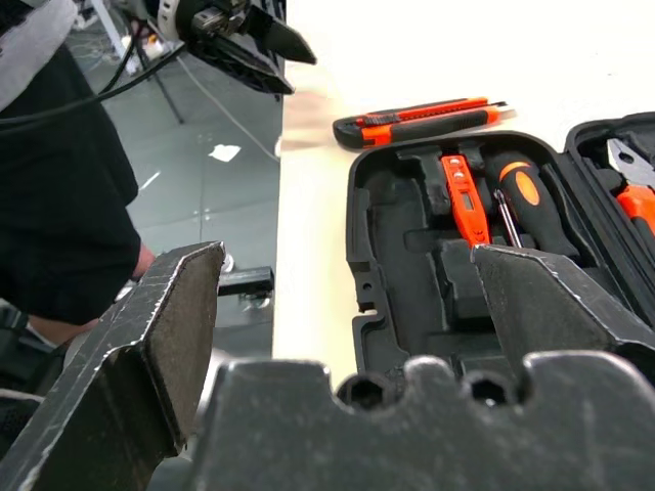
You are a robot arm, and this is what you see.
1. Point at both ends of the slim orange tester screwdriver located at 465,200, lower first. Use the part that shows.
480,246 and 451,153
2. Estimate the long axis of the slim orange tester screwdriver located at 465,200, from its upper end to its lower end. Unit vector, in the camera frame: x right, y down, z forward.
[0.02, 0.80, -0.60]
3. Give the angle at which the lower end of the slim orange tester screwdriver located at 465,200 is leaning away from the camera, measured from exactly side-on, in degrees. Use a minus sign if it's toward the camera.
-41
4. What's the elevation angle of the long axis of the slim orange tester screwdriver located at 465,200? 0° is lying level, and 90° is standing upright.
3 degrees
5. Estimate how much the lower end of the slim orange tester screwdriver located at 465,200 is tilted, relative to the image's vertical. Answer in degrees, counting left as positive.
-17
